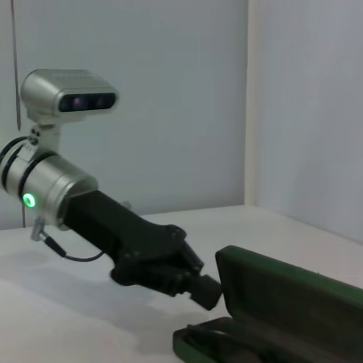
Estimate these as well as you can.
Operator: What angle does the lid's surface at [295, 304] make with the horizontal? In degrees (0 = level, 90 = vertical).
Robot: 83°
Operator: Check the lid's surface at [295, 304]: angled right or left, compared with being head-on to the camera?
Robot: left
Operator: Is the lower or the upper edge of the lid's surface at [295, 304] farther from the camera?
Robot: lower
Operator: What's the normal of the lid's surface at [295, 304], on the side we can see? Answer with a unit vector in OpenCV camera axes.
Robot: [-0.72, 0.25, -0.64]
